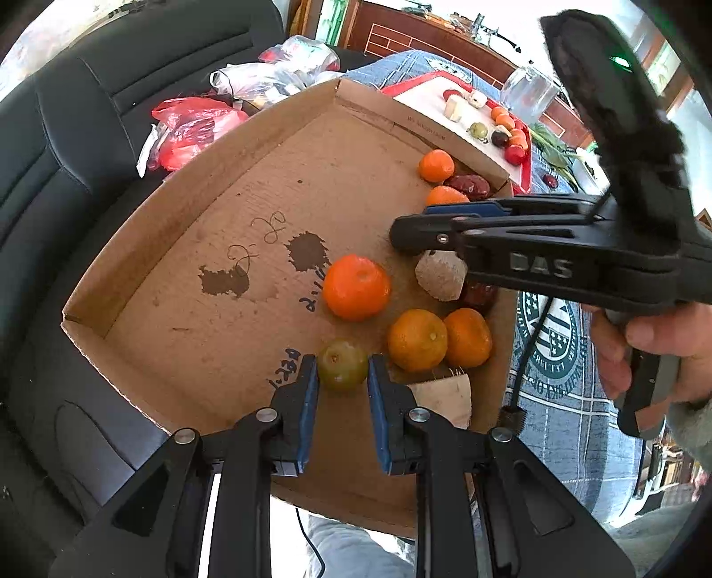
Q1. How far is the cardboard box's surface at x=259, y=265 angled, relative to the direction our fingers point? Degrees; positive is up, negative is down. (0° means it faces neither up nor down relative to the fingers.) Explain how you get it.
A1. Normal (right, down, forward): (0.31, -0.41, -0.86)
Fingers: (-0.06, -0.25, 0.97)
Result: 40

